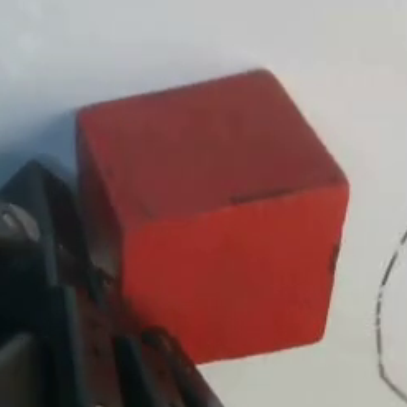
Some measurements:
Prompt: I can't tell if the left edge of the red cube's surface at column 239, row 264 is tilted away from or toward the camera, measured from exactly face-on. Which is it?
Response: toward

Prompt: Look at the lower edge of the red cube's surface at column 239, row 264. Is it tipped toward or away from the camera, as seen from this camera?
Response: away

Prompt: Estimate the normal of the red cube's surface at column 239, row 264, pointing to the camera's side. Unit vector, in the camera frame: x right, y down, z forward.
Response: (0.31, 0.55, -0.77)

